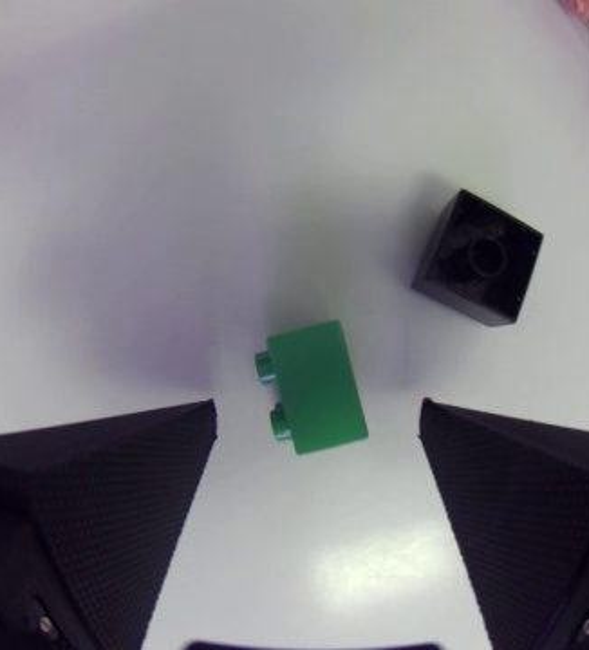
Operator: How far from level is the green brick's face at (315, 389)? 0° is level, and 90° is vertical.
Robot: 0 degrees
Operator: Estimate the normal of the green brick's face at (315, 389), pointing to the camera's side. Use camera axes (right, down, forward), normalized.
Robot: (-0.03, -0.06, -1.00)
